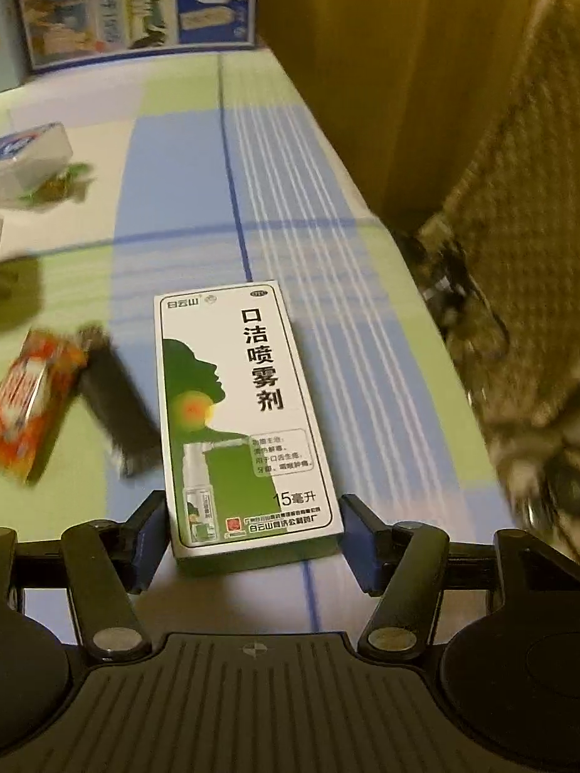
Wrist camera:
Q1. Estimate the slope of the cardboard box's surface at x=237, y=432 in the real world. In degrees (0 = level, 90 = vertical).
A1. 2 degrees

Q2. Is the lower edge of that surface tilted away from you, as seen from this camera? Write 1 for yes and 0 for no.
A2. 0

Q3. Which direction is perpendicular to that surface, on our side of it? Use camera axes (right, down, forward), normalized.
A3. x=0.05, y=-0.54, z=-0.84

